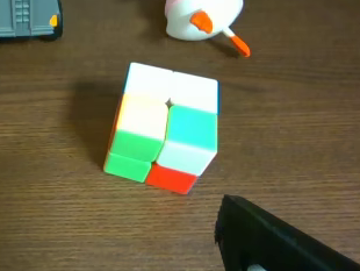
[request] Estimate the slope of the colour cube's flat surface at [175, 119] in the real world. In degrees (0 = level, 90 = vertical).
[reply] 1°
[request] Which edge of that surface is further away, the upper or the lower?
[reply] upper
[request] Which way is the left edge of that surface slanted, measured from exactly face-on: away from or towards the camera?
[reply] towards
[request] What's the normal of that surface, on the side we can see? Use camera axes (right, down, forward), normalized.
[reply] [0.29, -0.53, -0.80]
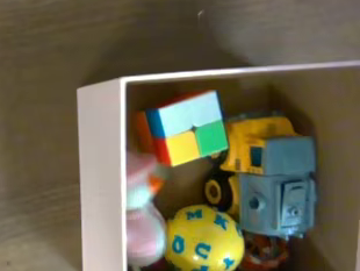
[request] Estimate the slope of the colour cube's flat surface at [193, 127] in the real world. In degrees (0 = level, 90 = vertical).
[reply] 0°
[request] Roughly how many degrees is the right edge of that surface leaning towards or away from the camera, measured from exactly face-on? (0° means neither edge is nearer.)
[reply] away by 31°
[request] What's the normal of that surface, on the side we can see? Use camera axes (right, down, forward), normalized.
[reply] [0.49, 0.07, -0.87]
